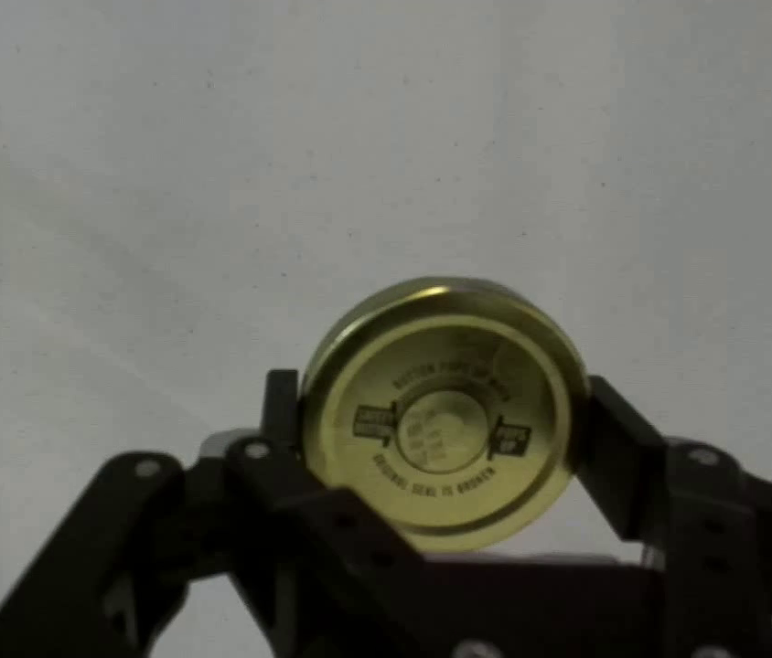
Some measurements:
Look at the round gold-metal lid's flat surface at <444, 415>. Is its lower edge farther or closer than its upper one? farther
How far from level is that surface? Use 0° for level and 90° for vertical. 7 degrees
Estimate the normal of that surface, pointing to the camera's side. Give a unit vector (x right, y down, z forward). (0.06, 0.33, -0.94)
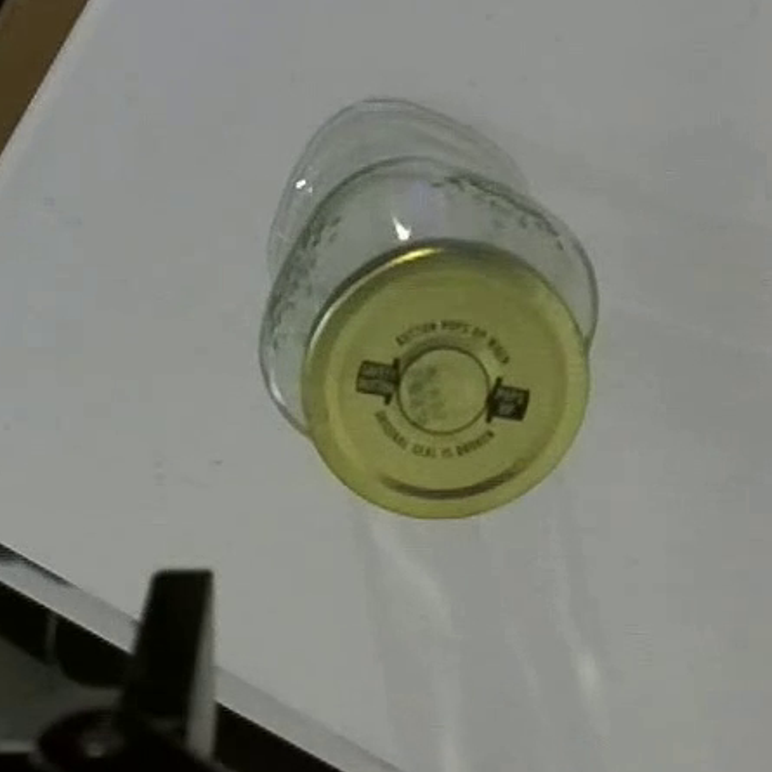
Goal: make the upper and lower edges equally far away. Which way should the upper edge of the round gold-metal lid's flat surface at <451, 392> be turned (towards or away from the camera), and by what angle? turn it away from the camera by 24 degrees
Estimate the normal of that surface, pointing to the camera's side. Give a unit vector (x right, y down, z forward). (0.05, 0.40, -0.92)
